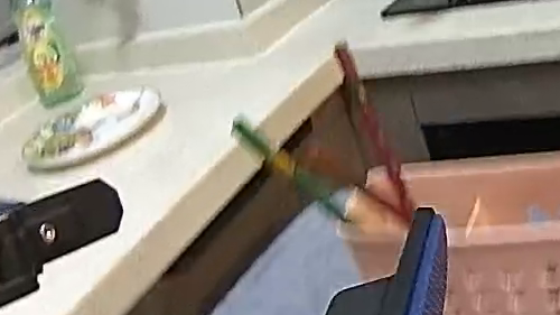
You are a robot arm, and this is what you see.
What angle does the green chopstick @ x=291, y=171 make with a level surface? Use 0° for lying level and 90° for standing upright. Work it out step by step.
Ends: left x=233, y=122; right x=350, y=218
Axis, right to left (right, down, forward): x=-0.73, y=-0.59, z=-0.34
Up: x=-0.34, y=-0.86, z=-0.39
Result: 62 deg
